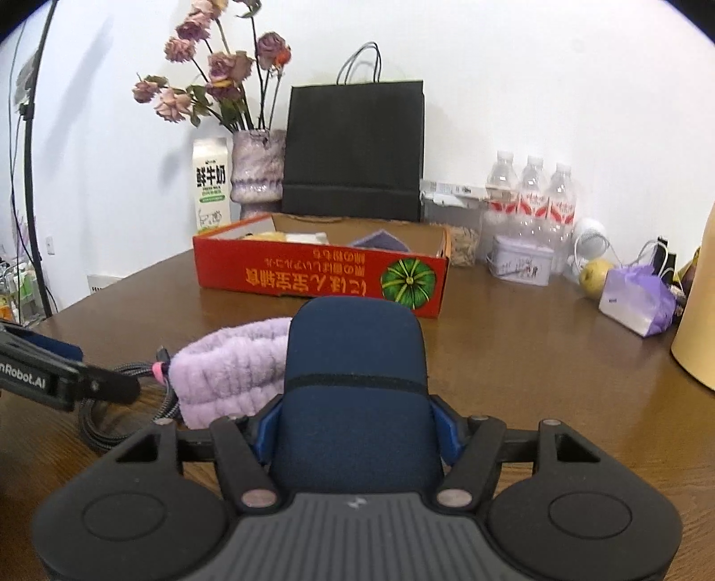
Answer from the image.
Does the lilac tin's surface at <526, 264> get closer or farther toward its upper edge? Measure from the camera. Closer
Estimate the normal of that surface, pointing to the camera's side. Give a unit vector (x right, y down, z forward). (-0.18, 0.27, -0.94)
